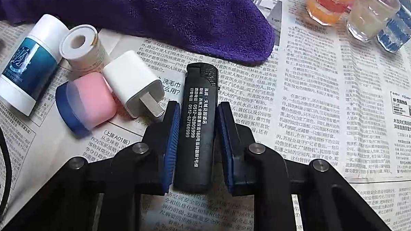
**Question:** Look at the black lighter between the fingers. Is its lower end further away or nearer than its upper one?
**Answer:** Nearer

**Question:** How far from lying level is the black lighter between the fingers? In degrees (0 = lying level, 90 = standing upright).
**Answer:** 0°

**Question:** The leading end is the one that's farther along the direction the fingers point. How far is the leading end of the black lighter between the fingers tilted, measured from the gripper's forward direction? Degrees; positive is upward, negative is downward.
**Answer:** 39

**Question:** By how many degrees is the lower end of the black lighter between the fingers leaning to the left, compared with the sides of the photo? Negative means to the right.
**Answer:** 6

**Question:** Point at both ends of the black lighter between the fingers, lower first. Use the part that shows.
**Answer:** <190, 192> and <203, 62>

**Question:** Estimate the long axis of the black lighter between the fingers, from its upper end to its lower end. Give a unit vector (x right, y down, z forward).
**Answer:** [-0.08, 0.94, -0.34]

